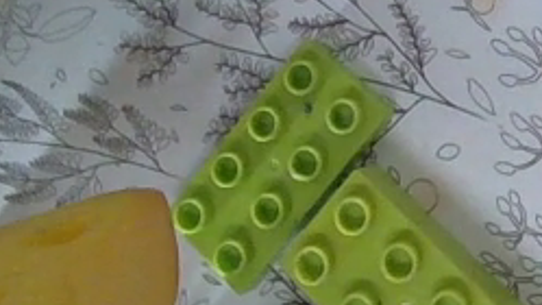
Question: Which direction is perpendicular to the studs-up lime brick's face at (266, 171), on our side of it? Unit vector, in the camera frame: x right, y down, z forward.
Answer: x=-0.38, y=0.03, z=-0.92

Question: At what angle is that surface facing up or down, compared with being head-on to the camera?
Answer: 3° down

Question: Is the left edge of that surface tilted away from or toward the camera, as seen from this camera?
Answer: away from the camera

